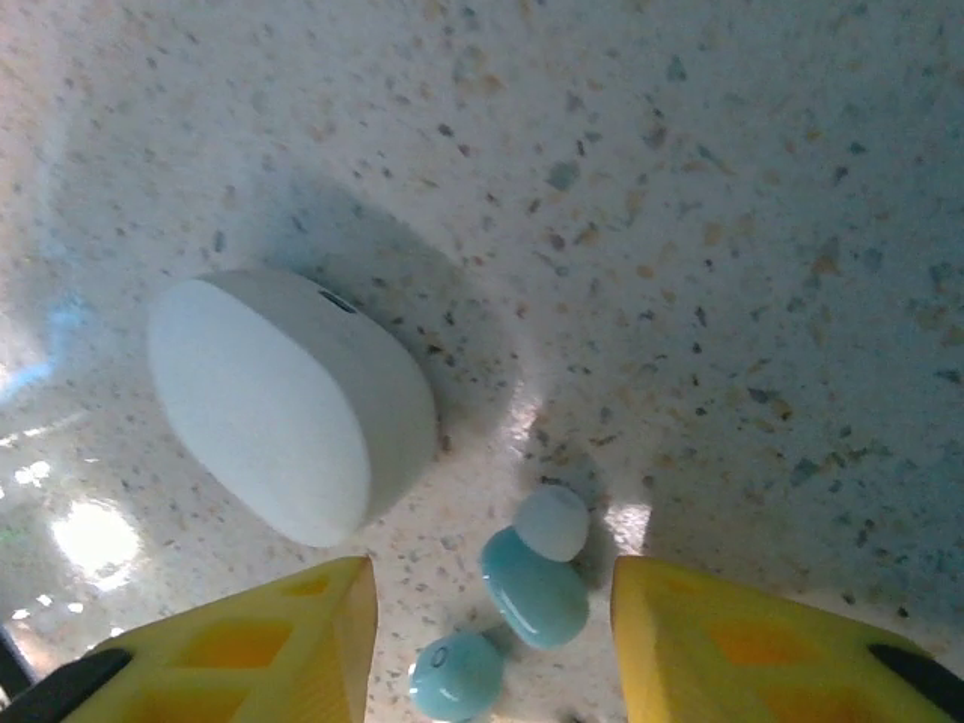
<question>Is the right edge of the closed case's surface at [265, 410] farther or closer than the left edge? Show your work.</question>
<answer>Normal (right, down, forward): x=-0.50, y=0.24, z=-0.83
Result: closer</answer>
